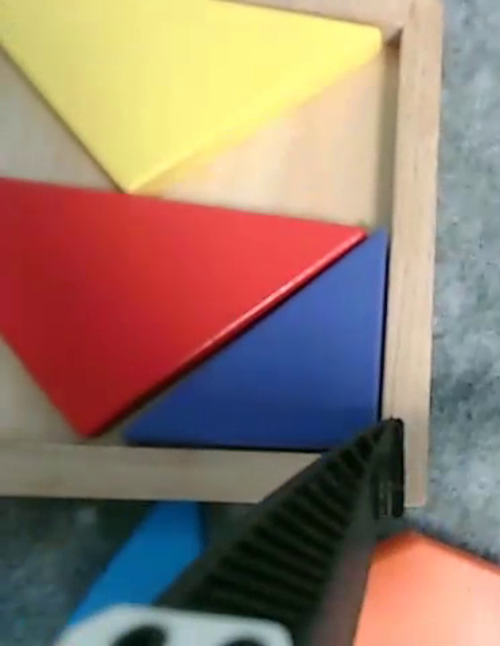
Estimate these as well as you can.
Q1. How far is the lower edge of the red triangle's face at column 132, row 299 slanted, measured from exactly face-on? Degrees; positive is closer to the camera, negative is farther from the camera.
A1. 13

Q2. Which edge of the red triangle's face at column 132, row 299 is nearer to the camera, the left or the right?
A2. right

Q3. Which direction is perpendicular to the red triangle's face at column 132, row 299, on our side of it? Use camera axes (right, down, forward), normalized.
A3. x=-0.11, y=-0.19, z=-0.98

